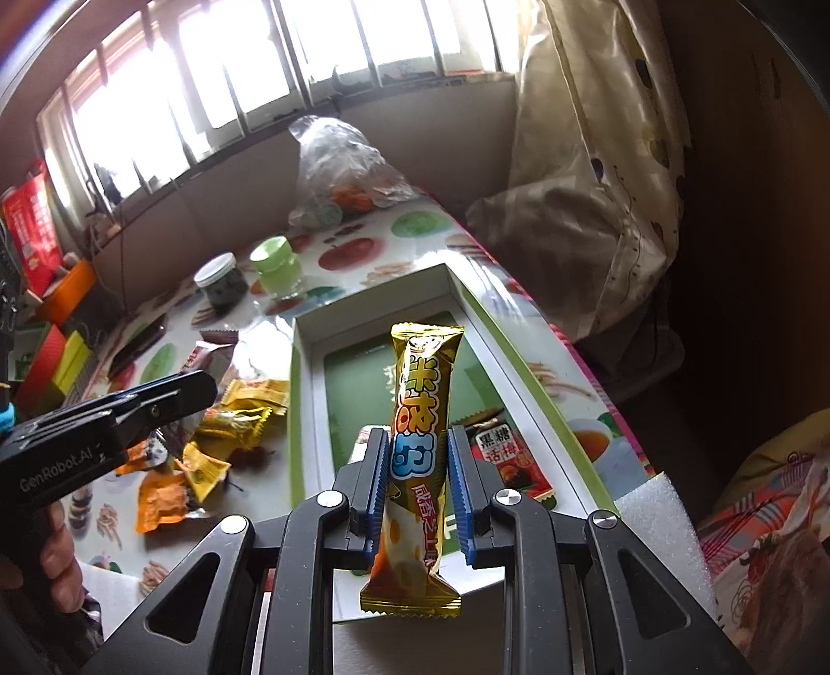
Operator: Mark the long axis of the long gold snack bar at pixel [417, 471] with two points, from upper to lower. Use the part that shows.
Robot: [429, 324] and [402, 615]
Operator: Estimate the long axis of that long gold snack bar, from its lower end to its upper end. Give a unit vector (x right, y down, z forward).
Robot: [0.09, -0.78, 0.62]
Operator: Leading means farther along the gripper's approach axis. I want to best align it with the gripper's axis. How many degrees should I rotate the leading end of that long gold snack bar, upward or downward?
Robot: Turn it 40 degrees down
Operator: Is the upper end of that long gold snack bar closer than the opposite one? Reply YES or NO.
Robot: NO
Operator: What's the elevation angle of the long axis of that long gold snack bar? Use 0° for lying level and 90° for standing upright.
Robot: 7 degrees
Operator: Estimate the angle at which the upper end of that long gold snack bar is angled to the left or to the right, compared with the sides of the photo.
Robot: 5 degrees right
